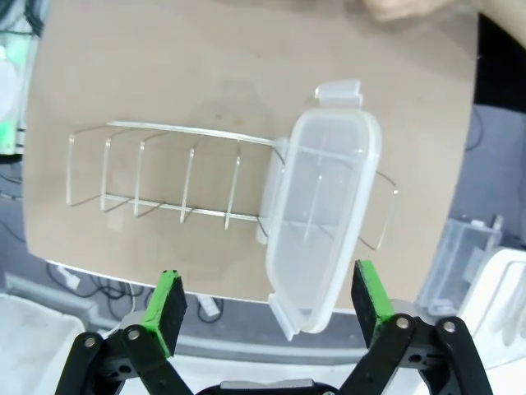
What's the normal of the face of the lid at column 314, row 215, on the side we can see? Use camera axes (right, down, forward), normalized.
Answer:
(-0.95, -0.09, -0.31)
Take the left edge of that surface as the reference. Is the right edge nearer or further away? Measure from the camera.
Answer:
Nearer
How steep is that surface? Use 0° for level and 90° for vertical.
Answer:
79°
